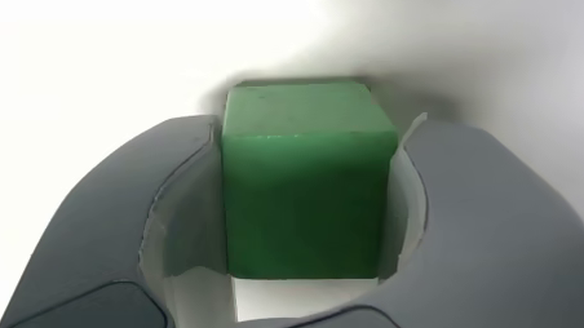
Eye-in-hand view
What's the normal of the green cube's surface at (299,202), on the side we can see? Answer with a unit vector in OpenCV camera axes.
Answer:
(0.03, 0.37, -0.93)
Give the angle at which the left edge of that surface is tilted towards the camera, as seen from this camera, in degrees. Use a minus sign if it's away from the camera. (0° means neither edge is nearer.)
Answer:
3
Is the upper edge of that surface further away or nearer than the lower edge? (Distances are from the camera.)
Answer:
Nearer
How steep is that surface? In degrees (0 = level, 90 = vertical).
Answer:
2°
